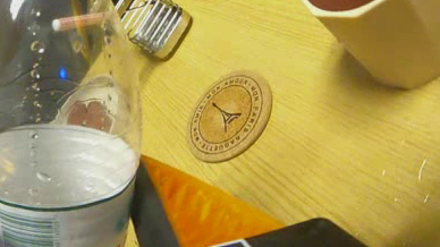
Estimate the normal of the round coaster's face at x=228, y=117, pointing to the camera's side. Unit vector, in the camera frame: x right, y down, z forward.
[-0.60, -0.38, -0.71]
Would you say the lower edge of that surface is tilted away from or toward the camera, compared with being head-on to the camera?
Toward the camera
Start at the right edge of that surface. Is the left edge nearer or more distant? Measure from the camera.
More distant
